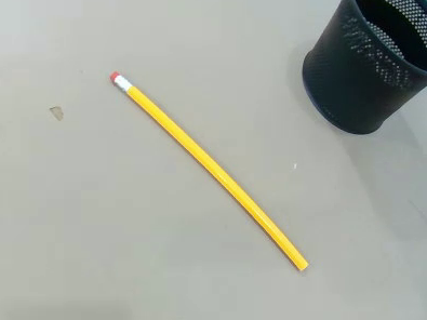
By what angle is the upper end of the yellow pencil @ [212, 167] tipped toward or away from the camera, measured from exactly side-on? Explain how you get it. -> Ends: upper [112, 74]; lower [304, 267]
Axis, lower to upper (right, down, forward): x=-0.71, y=-0.70, z=0.11
Result: 7° away
